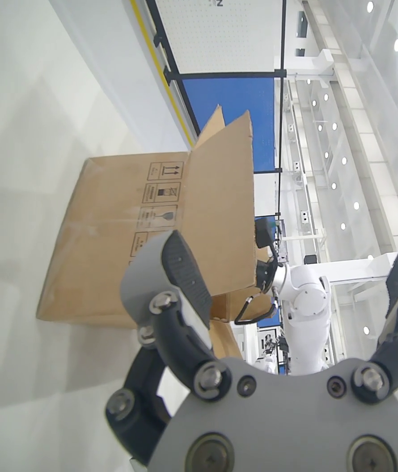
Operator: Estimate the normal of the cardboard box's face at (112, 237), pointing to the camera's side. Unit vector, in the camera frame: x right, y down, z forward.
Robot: (-0.30, -0.42, -0.85)
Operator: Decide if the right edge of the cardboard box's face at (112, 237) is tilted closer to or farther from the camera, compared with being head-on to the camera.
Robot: Closer
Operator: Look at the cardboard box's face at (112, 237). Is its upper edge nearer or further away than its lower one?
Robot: Further away
